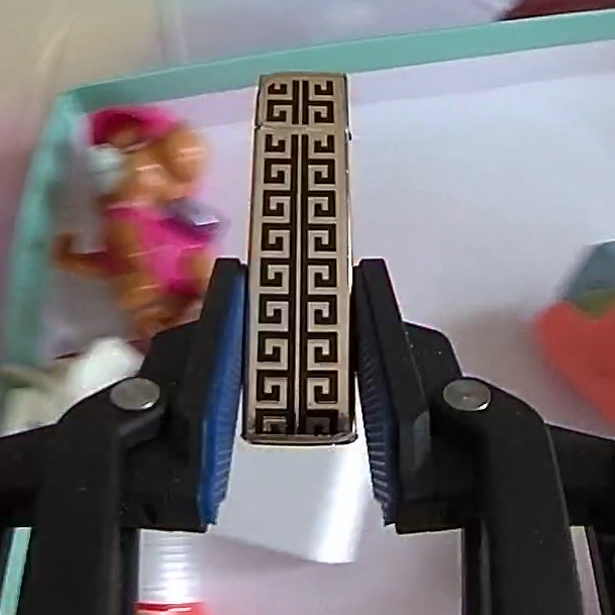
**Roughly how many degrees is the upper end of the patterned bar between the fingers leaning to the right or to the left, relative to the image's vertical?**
To the left by 1°.

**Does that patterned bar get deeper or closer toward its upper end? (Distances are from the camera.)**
Deeper.

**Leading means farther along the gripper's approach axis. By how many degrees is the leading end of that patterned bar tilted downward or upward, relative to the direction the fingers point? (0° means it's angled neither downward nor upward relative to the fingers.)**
Upward by 43°.

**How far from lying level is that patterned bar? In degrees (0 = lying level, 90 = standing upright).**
7°.

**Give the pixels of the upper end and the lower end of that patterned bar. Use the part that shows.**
(295, 74) and (301, 444)

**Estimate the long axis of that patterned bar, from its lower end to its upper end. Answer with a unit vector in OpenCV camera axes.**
[-0.02, -0.97, 0.25]

